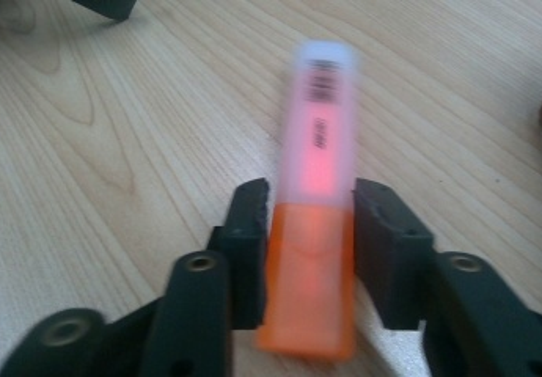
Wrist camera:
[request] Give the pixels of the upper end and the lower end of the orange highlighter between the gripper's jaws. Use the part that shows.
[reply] [330, 41] and [301, 356]
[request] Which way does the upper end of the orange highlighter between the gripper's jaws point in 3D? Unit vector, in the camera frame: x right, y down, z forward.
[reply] [0.14, -0.89, 0.44]
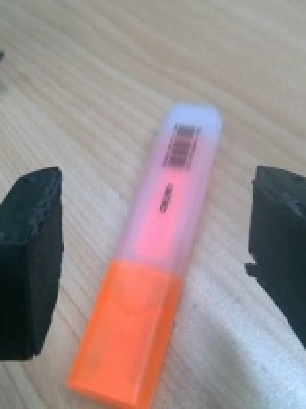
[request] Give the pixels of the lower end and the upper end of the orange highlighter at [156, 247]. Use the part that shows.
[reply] [110, 405] and [198, 102]
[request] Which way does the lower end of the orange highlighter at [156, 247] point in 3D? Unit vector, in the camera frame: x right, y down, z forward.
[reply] [-0.26, 0.83, -0.49]
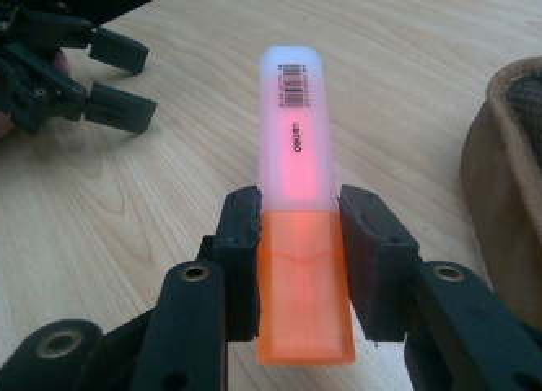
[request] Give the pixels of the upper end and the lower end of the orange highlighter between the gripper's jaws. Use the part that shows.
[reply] [286, 45] and [310, 365]
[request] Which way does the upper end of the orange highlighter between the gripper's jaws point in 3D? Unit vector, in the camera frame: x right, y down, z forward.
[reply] [-0.02, -0.85, 0.53]
